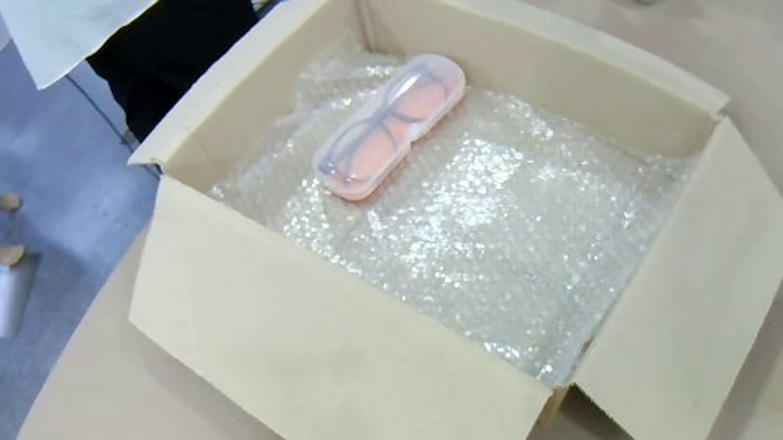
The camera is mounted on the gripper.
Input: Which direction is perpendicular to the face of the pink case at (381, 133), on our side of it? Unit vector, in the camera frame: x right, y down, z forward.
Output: [-0.05, -0.41, -0.91]
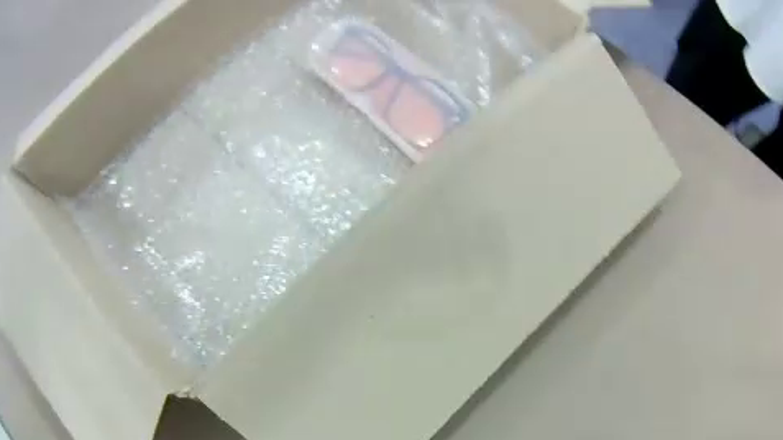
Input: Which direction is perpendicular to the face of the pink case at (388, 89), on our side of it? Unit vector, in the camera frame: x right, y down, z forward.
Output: [-0.27, -0.31, -0.91]
